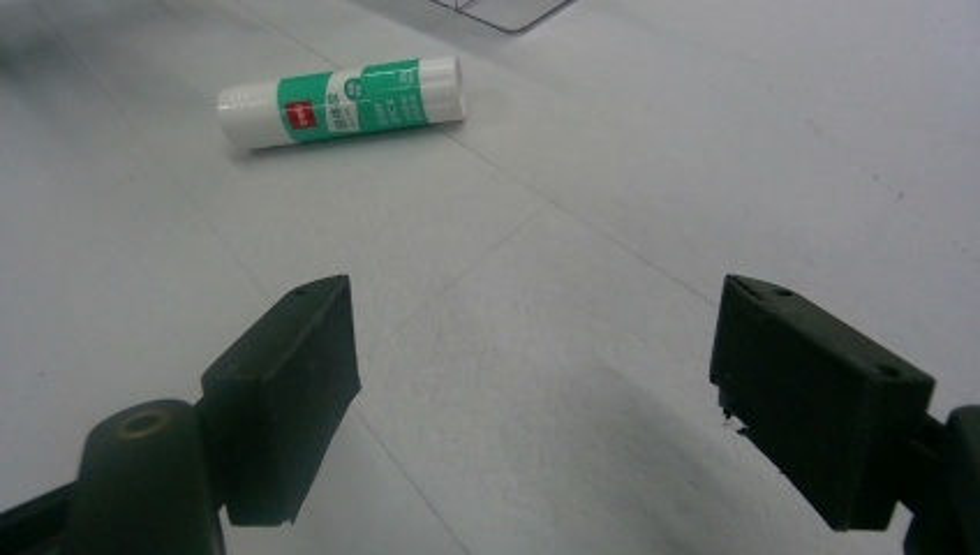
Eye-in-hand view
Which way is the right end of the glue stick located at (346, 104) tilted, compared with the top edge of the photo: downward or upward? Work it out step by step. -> Ends: right (462, 86); left (220, 123)
Result: Up.
